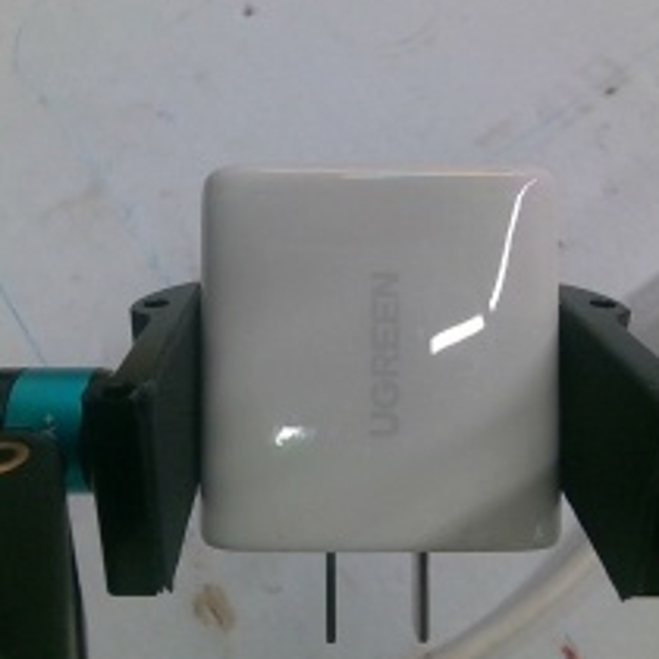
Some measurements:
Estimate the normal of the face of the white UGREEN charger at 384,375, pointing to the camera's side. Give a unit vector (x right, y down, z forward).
[0.02, -0.06, -1.00]
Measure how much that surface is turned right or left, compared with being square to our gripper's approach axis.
left by 1°
